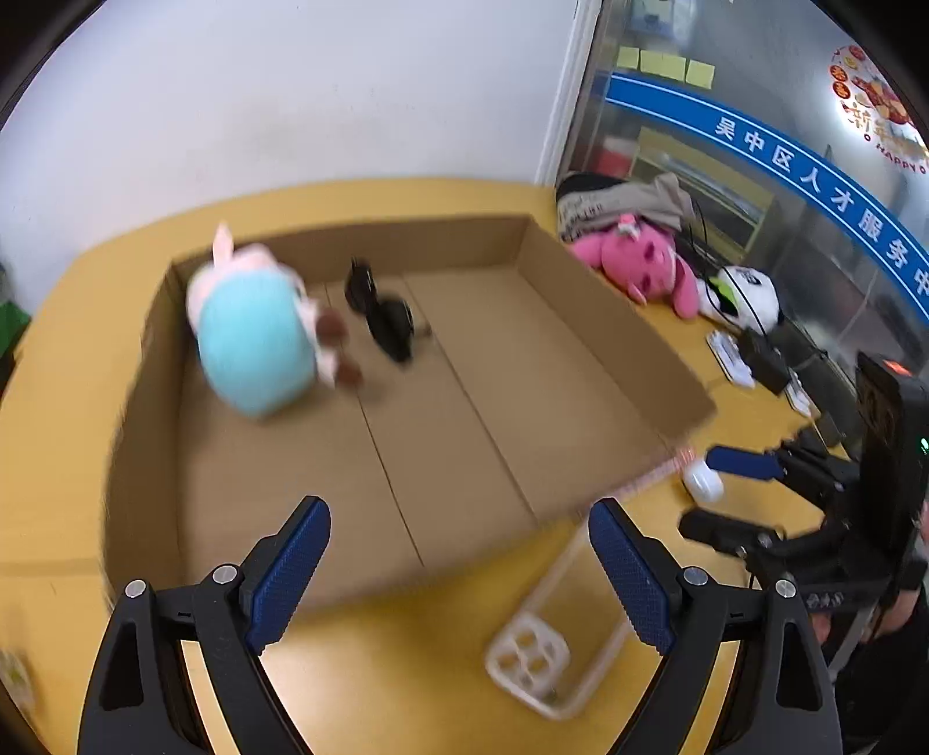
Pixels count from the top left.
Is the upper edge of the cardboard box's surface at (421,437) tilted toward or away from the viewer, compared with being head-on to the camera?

away

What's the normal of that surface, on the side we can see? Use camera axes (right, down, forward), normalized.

x=0.18, y=-0.68, z=-0.71

